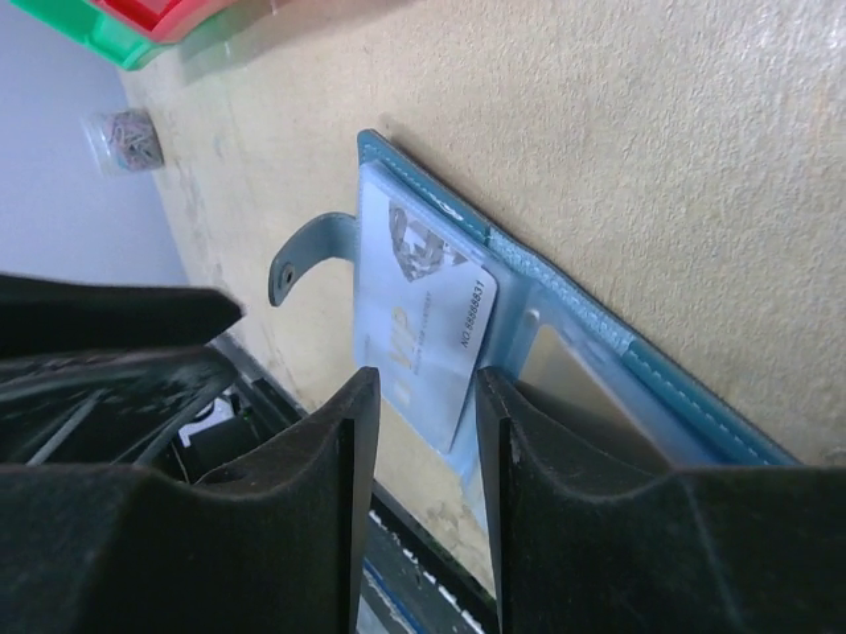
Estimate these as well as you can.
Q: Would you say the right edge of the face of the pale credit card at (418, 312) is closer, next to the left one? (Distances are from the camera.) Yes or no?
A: yes
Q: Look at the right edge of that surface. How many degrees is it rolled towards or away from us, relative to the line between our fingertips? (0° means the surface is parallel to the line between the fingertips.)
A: 48° towards
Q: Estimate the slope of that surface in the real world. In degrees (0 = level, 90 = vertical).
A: 6°
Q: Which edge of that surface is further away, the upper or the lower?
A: lower
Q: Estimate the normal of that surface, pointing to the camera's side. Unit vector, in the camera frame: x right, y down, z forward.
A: [-0.76, 0.39, -0.52]
